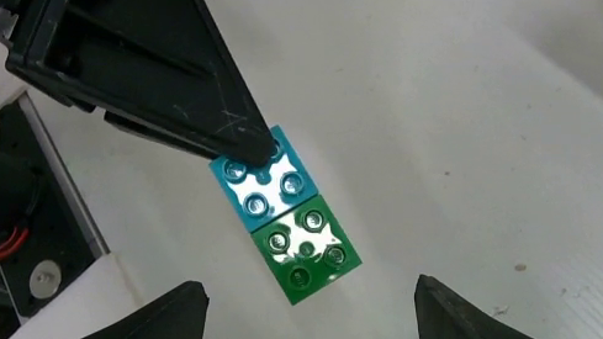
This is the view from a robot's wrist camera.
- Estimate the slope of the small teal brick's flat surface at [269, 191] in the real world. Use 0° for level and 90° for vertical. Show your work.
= Normal (right, down, forward): (-0.03, -0.20, -0.98)
Up: (-0.36, -0.38, -0.85)
Result: 23°
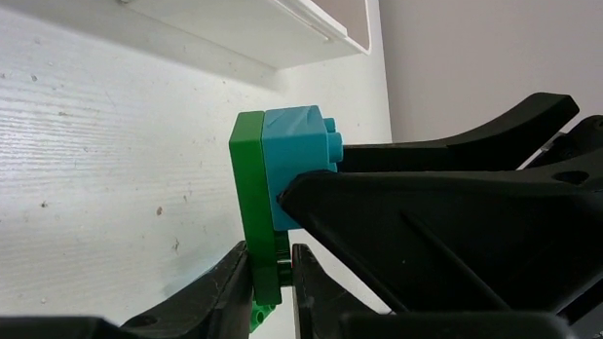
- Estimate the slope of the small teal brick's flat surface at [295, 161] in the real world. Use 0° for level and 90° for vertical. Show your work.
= Normal (right, down, forward): (0.03, 0.35, -0.94)
Up: (0.87, -0.12, -0.48)
Result: 64°
